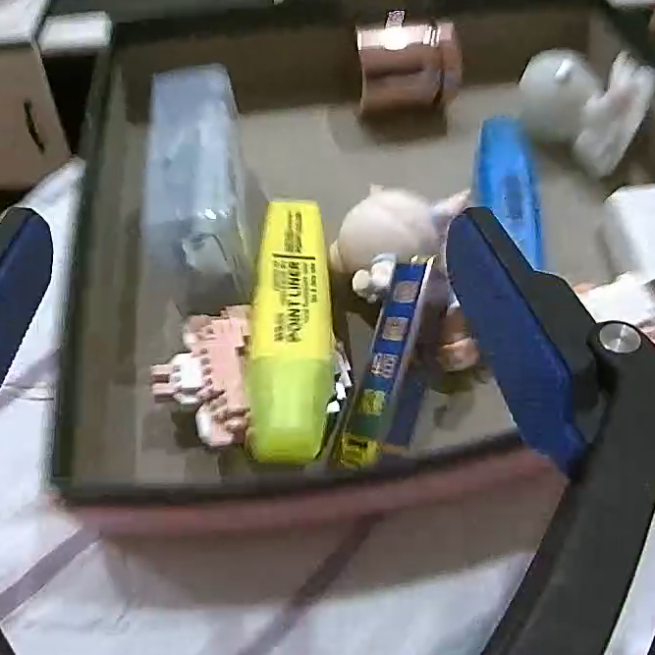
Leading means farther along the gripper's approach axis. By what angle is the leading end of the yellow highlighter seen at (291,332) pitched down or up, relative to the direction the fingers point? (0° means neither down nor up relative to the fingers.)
Up by 14 degrees.
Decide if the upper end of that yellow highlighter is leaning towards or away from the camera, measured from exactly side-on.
Away.
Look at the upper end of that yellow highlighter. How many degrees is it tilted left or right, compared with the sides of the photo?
Right by 2 degrees.
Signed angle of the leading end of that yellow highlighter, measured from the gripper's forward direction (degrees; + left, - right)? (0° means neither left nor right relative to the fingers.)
-5
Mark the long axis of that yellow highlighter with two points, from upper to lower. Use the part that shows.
(295,200) and (286,463)
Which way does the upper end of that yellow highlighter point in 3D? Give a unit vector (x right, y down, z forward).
[-0.02, -0.82, 0.57]
